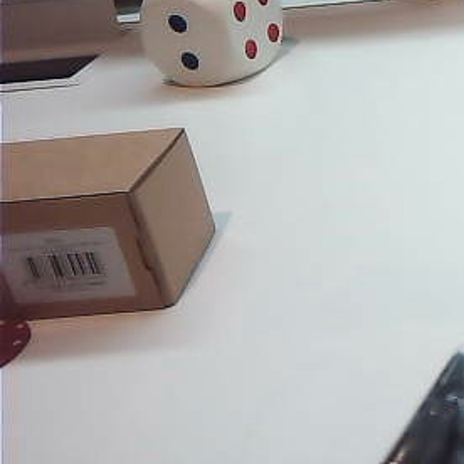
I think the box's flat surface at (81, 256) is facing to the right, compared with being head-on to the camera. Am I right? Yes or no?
no
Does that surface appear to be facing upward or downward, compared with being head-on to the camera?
down
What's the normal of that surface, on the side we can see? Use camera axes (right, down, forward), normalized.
x=-0.30, y=0.54, z=-0.79
